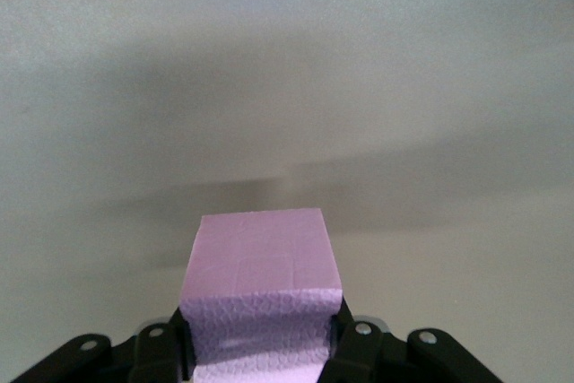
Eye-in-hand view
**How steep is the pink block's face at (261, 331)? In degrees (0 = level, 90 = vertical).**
8 deg

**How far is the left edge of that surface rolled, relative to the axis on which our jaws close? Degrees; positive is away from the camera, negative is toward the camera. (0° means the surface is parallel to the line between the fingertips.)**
-4

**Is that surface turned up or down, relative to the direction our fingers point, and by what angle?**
down by 12 deg

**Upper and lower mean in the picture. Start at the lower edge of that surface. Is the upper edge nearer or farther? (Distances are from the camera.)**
nearer

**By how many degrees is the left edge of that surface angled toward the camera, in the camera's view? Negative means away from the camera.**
2

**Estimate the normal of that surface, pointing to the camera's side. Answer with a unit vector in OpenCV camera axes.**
[0.08, 0.38, -0.92]

